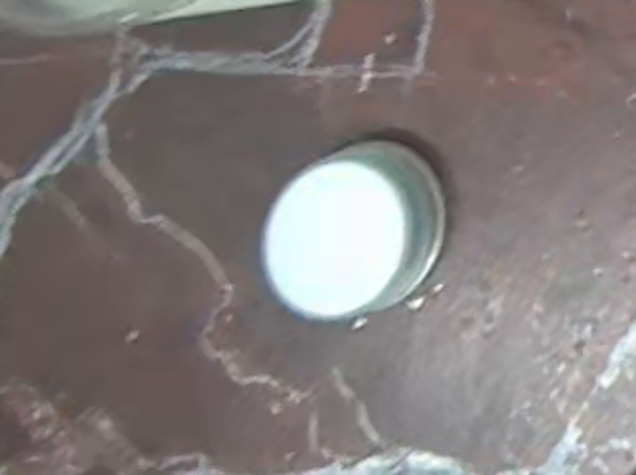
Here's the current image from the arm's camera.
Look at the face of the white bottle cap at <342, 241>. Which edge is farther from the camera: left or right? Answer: the left edge
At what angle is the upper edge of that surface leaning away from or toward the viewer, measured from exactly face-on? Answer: toward the viewer by 11°
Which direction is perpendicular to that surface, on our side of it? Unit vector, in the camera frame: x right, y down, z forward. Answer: x=-0.58, y=0.15, z=-0.80
